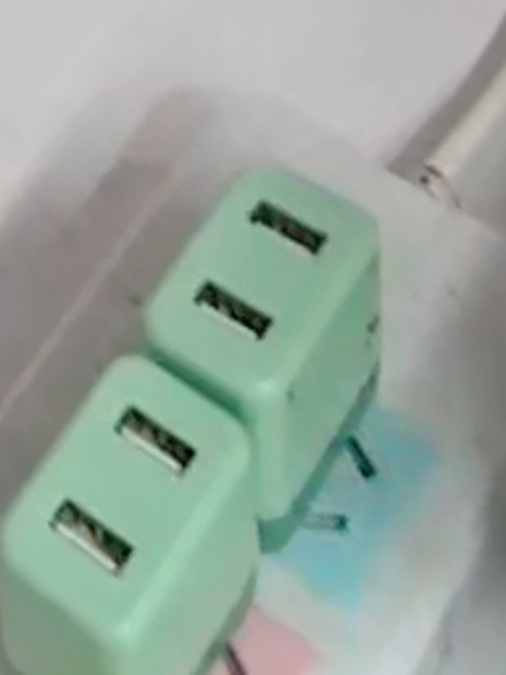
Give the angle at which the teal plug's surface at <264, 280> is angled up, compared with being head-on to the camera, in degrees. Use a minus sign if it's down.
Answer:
34
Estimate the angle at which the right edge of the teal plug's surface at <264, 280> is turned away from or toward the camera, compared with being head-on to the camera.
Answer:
away by 2°
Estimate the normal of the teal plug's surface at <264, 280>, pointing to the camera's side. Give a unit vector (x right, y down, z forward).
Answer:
[0.02, -0.53, -0.85]
